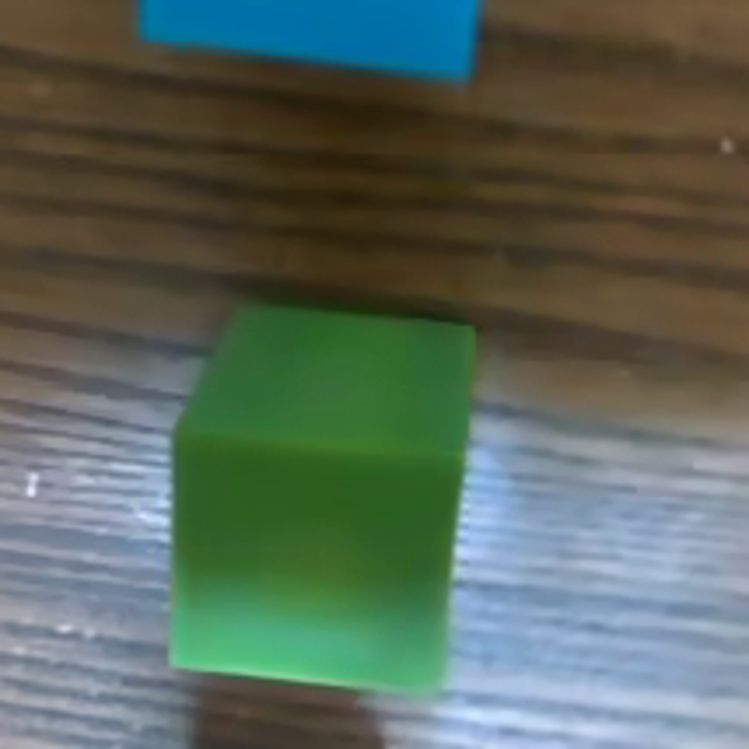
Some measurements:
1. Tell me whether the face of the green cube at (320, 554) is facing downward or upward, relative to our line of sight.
down
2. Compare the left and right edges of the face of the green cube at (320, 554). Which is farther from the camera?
left
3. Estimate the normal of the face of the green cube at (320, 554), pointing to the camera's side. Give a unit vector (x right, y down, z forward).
x=-0.09, y=0.43, z=-0.90
